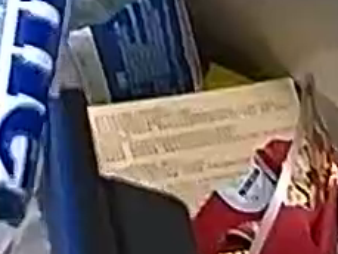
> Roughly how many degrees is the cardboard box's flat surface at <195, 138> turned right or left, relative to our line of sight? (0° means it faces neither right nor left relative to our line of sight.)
Right by 19°
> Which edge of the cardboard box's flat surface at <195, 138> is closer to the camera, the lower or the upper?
The lower edge
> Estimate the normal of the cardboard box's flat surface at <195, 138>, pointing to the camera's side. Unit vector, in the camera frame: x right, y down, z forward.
[0.27, -0.43, -0.86]
